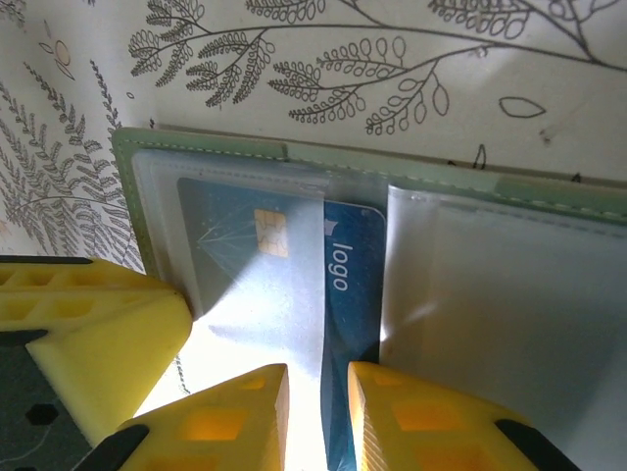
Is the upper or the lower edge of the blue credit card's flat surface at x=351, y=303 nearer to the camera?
The upper edge.

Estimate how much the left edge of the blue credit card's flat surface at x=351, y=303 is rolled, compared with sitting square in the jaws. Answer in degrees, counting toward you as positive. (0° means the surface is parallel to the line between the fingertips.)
-24

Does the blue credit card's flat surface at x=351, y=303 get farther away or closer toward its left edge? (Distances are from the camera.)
Farther away.

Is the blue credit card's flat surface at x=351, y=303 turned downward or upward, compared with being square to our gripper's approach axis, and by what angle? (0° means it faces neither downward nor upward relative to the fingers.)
0°.

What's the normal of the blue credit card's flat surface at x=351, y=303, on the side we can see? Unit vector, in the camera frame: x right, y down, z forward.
x=-0.41, y=0.40, z=-0.82

